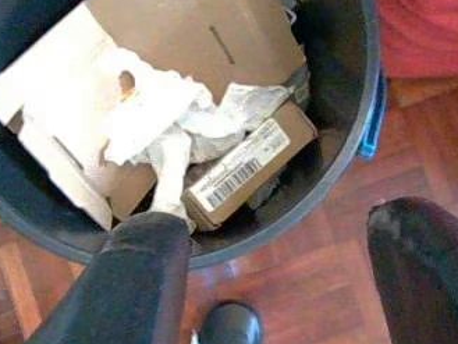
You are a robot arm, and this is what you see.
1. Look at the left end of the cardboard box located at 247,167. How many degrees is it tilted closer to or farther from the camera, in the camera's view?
5° closer to the camera.
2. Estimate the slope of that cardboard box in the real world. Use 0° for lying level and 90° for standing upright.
4°.
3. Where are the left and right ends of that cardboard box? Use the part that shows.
190,219 and 304,115
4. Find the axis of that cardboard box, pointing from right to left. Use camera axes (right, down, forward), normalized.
(-0.74, 0.67, -0.06)
